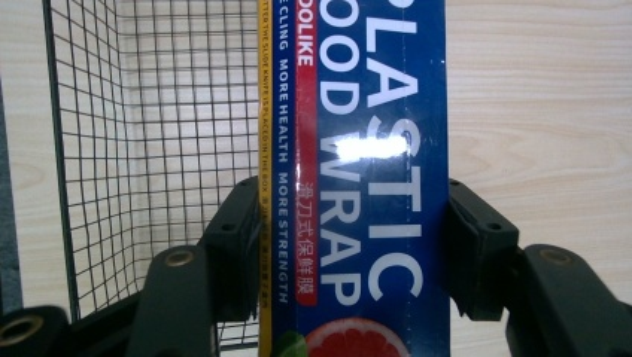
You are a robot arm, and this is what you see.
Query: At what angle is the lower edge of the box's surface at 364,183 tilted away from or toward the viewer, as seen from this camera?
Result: 5 degrees toward the viewer
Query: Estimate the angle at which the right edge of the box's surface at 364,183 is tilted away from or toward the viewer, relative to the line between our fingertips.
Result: 8 degrees away from the viewer
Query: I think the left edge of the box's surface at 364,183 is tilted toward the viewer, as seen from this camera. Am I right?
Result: yes
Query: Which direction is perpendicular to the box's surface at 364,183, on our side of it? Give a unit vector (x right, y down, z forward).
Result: x=0.14, y=-0.09, z=-0.99
